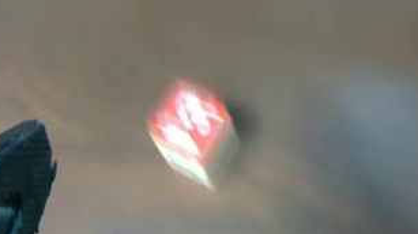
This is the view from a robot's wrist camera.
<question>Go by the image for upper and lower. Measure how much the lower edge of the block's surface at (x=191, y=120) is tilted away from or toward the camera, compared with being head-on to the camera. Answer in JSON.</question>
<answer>{"direction": "toward", "degrees": 23}</answer>
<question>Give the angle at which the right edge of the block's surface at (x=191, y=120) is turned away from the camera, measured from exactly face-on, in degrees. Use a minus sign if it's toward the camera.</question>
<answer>-17</answer>
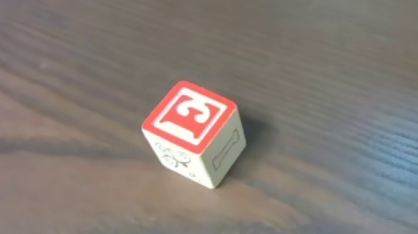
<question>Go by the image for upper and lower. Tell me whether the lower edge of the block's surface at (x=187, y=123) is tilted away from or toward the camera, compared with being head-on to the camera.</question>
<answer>toward</answer>
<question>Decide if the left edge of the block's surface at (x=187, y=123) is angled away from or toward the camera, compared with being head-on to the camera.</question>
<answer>away</answer>
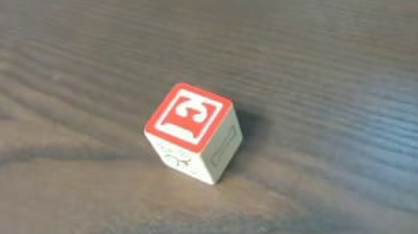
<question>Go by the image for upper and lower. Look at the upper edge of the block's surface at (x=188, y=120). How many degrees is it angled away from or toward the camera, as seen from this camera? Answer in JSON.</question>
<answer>{"direction": "away", "degrees": 33}</answer>
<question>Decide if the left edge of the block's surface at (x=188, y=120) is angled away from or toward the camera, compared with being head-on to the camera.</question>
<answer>away</answer>
